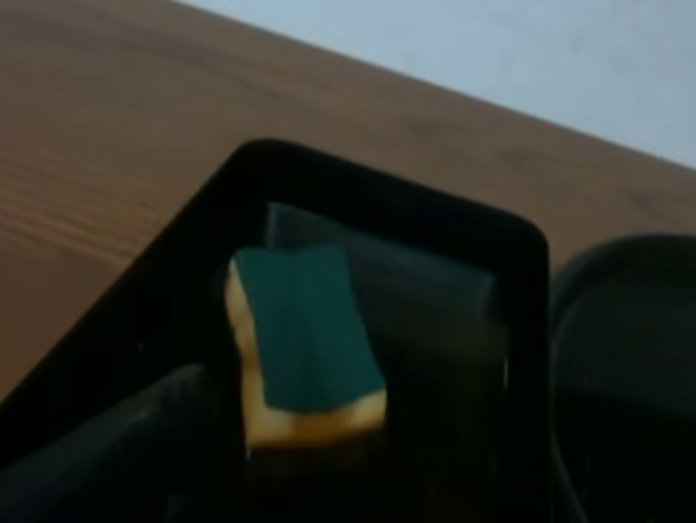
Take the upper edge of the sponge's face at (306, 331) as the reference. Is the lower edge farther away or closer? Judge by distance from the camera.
Closer.
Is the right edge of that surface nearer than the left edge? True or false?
False.
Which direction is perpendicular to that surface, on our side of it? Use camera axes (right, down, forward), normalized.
(0.19, -0.72, -0.67)
